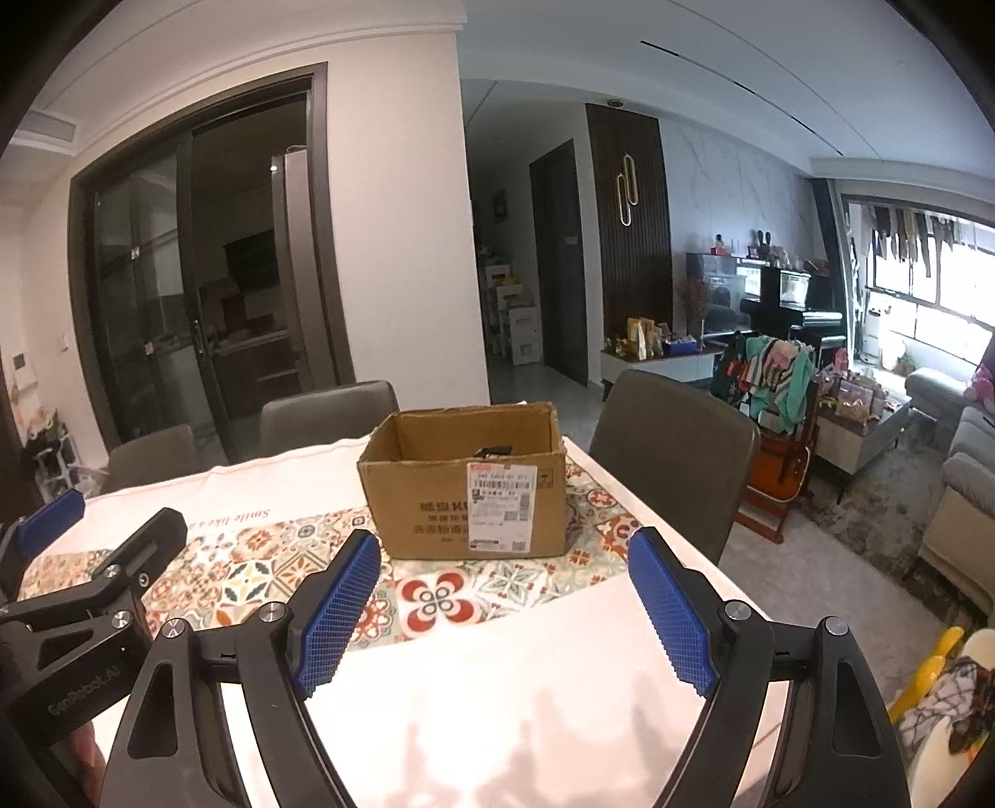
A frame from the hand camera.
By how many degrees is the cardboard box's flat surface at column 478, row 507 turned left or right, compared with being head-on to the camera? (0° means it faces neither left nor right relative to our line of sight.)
7 degrees left

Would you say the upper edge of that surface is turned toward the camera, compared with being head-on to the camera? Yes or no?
Yes

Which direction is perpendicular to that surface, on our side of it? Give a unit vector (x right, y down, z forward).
(-0.05, 0.38, -0.92)

